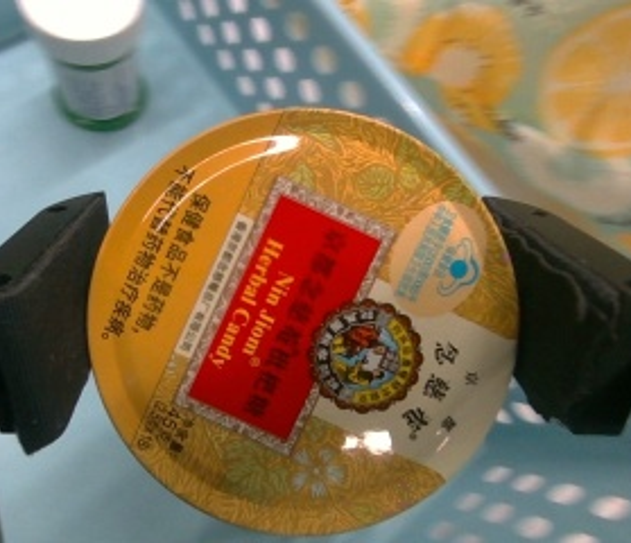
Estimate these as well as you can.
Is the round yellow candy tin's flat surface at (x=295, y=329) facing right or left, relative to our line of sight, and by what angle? 4° right
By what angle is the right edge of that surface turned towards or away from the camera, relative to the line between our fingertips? 1° towards
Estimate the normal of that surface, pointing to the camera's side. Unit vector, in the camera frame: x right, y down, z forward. (0.11, 0.04, -0.99)
